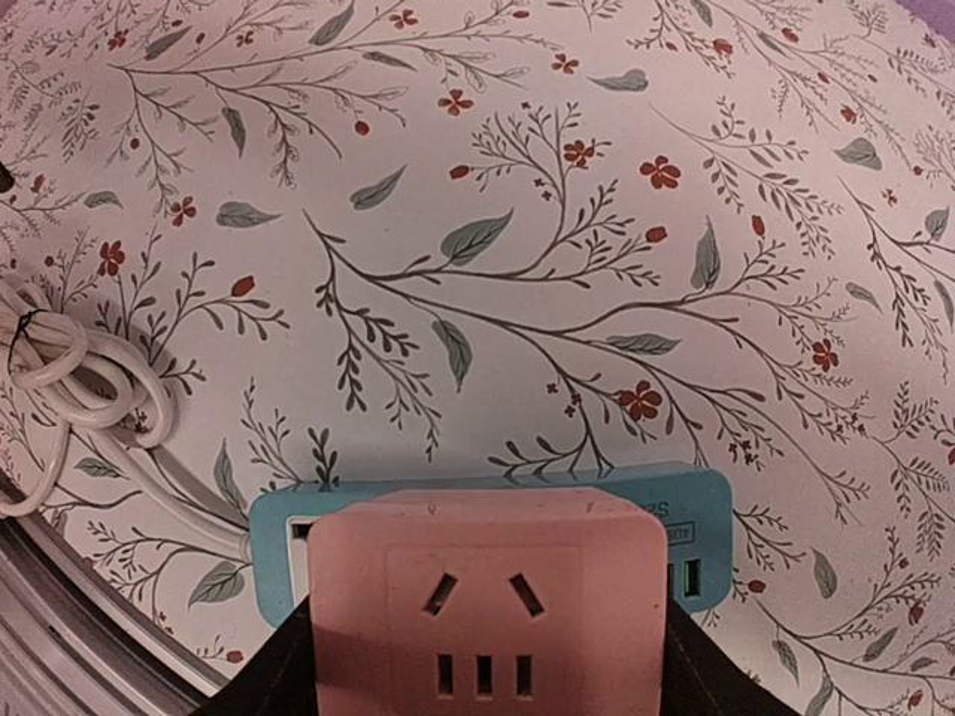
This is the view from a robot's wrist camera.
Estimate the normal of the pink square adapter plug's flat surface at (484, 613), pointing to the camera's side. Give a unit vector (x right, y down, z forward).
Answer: x=-0.09, y=-0.20, z=-0.97
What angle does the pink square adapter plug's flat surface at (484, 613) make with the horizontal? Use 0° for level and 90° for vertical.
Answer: 5 degrees.
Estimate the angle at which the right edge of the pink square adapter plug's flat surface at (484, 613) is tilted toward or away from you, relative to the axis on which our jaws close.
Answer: Toward me by 4 degrees.
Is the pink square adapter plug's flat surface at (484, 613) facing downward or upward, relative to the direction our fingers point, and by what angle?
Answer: Upward by 37 degrees.
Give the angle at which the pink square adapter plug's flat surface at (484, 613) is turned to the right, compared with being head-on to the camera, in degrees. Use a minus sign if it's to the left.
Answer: -4
